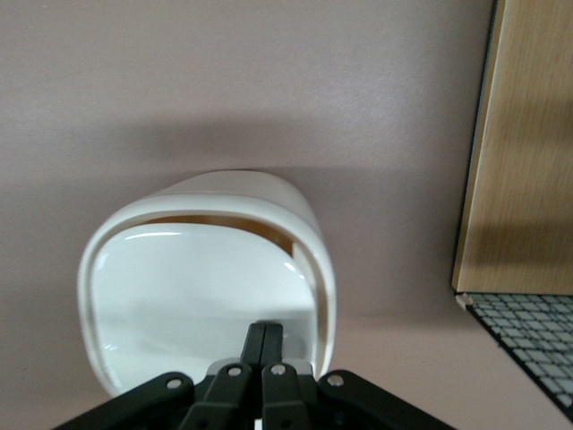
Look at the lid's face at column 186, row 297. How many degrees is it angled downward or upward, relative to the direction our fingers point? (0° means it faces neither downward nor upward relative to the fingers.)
down by 9°

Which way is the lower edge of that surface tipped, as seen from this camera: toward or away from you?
away

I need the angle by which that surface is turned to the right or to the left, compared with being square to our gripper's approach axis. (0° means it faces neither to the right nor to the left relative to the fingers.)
right by 1°

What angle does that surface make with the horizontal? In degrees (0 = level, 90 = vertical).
2°

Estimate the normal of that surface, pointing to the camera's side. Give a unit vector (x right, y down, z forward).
x=0.01, y=0.27, z=-0.96

